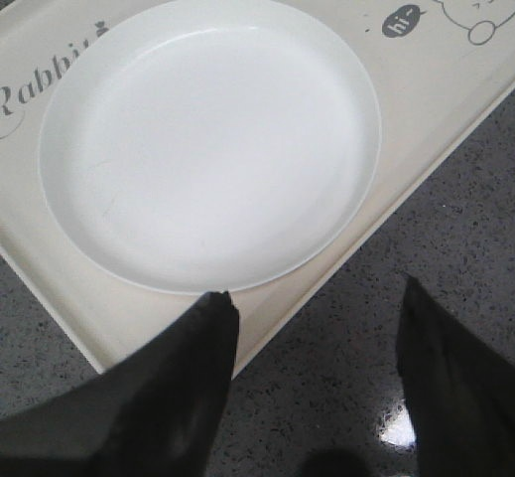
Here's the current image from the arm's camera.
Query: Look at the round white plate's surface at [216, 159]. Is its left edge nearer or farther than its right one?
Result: Farther.
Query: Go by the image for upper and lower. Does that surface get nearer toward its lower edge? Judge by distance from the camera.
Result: Yes.
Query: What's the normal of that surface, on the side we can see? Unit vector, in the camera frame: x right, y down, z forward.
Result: [-0.13, -0.33, -0.94]
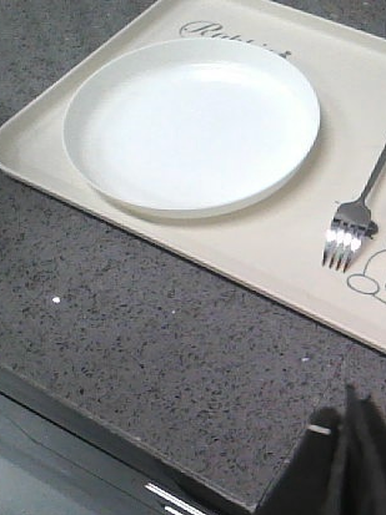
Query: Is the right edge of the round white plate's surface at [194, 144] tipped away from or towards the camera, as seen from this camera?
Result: Towards.
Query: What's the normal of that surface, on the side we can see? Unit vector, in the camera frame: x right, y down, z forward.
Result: [-0.17, -0.59, -0.79]
